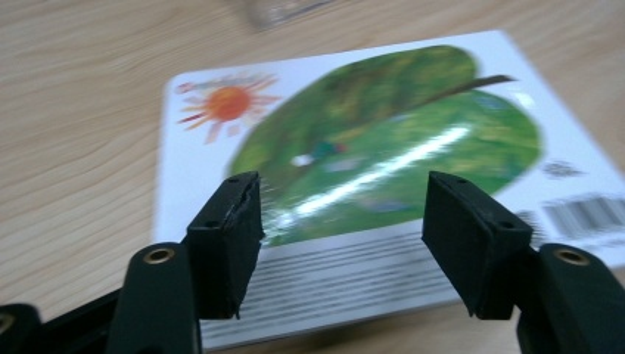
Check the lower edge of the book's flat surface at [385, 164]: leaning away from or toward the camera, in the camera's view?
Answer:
Toward the camera
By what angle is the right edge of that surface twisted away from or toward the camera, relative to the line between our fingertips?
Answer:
1° toward the camera
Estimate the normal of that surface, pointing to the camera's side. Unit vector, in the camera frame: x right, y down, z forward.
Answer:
[-0.01, -0.52, -0.85]
